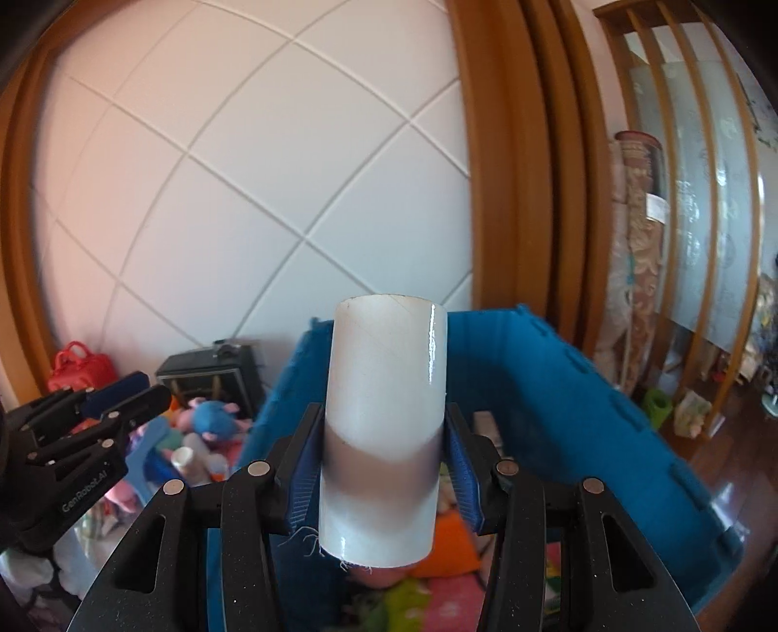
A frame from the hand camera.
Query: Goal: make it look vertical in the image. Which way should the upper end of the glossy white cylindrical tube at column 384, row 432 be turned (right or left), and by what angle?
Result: turn it left by 5°
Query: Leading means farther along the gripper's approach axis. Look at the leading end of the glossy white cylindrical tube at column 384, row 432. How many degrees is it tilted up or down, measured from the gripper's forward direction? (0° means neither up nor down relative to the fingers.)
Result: up by 61°
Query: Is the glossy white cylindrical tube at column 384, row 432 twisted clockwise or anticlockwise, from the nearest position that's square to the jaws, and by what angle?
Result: clockwise by 5°
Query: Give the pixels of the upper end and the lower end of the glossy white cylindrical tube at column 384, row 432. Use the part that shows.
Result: column 395, row 295 and column 372, row 567
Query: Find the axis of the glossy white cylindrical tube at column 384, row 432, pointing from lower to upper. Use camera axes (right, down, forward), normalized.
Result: (0.08, -0.95, 0.30)
